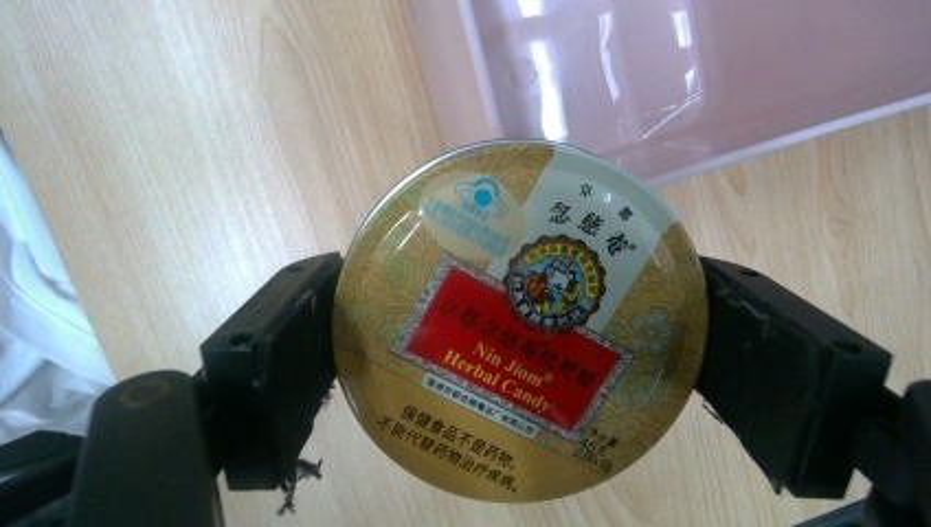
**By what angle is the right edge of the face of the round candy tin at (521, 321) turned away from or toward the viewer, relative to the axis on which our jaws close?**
1° toward

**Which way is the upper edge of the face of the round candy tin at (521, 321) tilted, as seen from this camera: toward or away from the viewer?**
toward

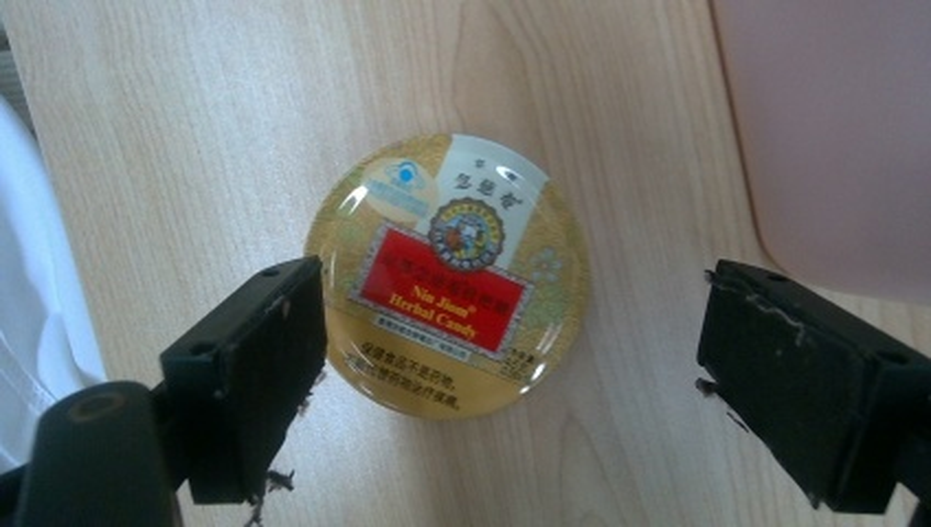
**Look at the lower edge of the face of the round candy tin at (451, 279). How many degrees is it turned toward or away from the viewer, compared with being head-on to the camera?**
5° away

